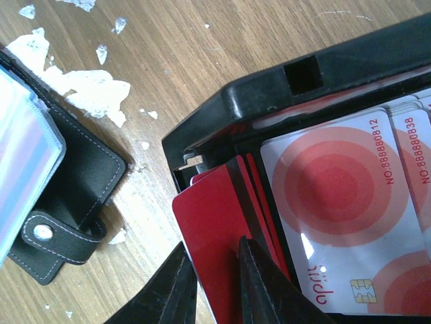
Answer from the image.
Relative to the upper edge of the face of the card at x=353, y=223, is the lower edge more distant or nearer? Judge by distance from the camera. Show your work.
Normal (right, down, forward): (-0.41, 0.15, -0.90)
Result: More distant
